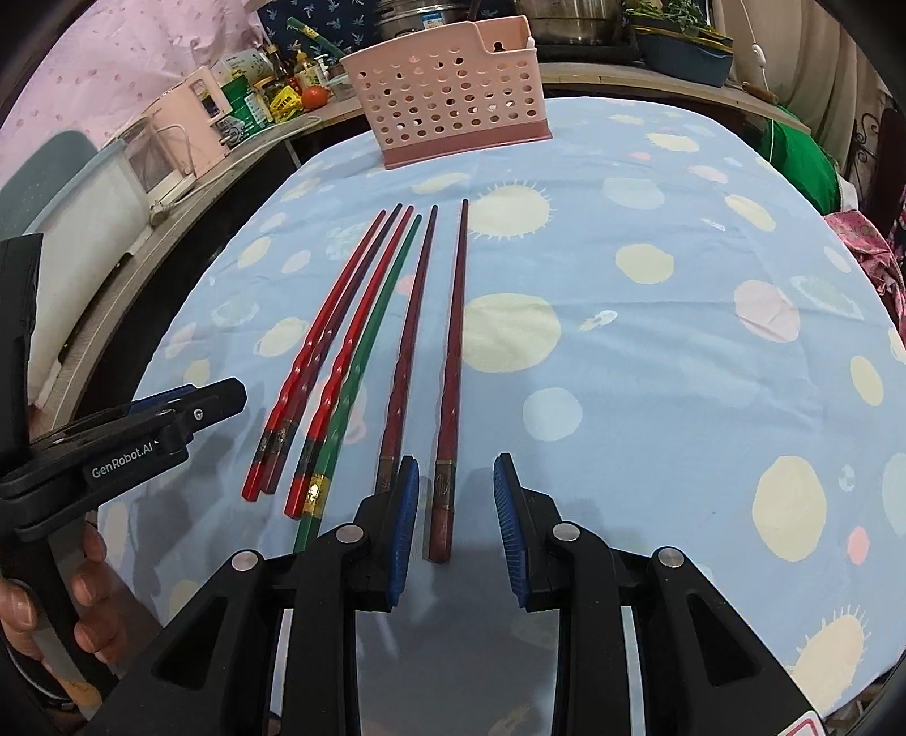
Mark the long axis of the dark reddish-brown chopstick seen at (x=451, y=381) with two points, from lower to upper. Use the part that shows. (x=438, y=563) and (x=465, y=199)
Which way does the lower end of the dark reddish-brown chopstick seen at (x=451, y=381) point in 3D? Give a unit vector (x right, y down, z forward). (-0.06, 0.83, -0.55)
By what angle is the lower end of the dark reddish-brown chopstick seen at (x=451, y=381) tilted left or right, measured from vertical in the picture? left by 4°
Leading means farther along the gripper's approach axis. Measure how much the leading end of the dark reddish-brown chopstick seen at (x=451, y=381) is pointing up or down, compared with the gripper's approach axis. up by 43°
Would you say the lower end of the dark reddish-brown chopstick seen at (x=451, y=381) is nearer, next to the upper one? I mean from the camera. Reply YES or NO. YES
